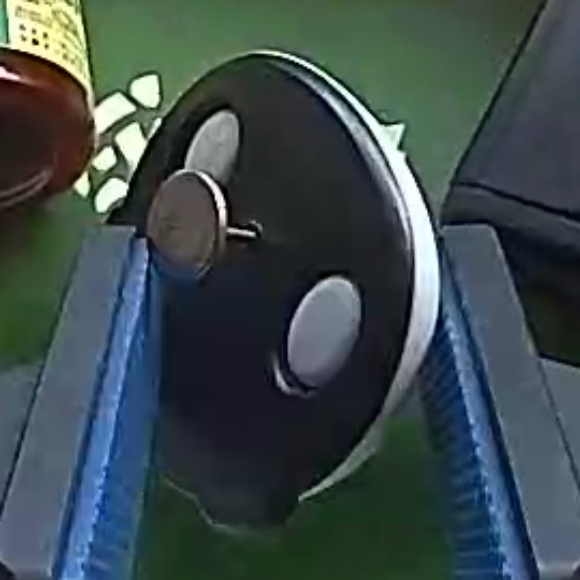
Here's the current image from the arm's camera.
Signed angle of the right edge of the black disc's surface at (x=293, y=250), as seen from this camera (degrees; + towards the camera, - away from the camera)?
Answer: 32
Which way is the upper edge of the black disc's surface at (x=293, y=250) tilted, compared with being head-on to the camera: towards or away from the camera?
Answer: away from the camera
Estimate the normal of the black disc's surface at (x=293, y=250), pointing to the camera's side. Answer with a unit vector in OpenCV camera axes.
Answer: (-0.52, -0.21, -0.83)
